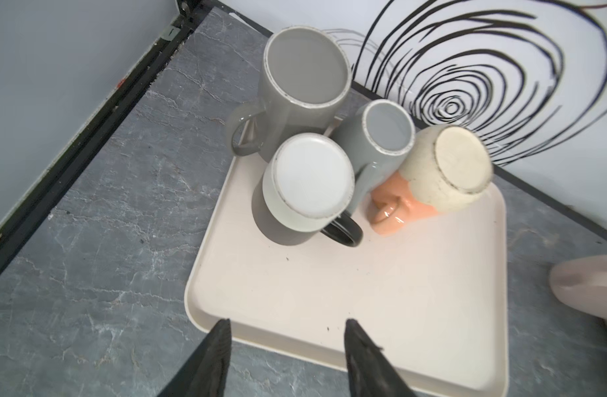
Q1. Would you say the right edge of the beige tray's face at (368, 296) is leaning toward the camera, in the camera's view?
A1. nope

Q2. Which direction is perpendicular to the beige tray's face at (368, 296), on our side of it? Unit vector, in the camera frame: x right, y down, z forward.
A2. (0.26, -0.25, -0.93)

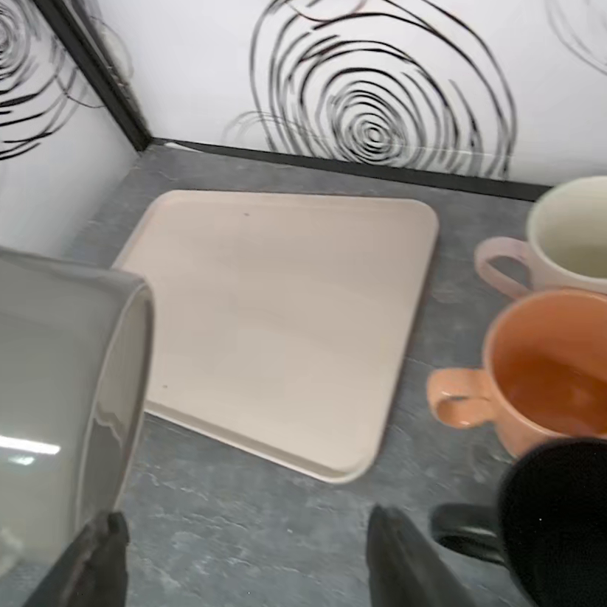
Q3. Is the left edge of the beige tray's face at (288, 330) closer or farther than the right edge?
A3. farther

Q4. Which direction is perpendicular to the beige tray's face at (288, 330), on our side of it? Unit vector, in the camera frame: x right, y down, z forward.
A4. (-0.31, -0.54, -0.78)

